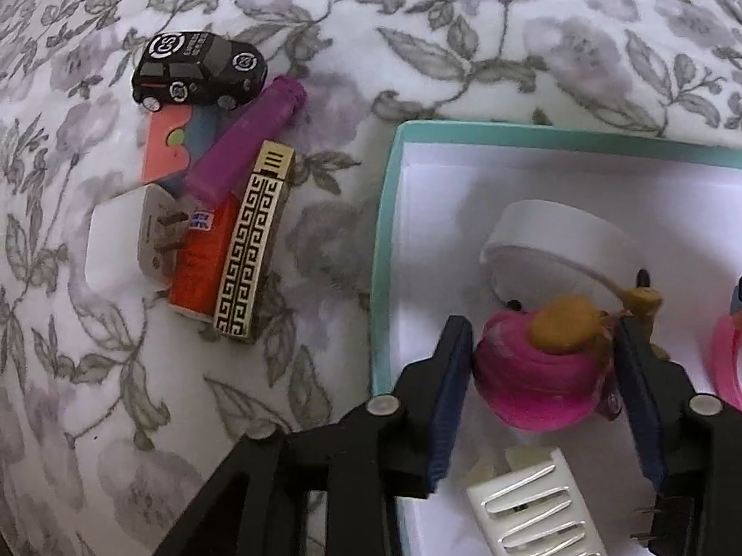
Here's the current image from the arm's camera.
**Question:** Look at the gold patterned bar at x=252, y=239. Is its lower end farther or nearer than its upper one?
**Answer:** nearer

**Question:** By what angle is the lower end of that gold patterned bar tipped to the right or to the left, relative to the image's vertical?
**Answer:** left by 15°

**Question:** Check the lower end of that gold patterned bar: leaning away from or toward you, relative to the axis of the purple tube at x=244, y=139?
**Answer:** away

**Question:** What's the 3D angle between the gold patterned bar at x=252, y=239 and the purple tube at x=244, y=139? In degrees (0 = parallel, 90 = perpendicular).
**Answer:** 21°

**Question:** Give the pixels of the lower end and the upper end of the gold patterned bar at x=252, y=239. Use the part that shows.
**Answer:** x=231, y=337 and x=282, y=143

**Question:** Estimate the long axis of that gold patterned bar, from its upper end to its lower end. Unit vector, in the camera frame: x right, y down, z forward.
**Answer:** (-0.17, 0.96, -0.22)

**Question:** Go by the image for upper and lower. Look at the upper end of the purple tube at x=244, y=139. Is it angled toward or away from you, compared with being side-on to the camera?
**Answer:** away

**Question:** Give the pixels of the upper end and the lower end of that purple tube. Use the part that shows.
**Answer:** x=298, y=80 and x=195, y=201

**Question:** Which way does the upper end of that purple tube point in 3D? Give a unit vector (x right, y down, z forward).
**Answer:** (0.30, -0.80, 0.52)

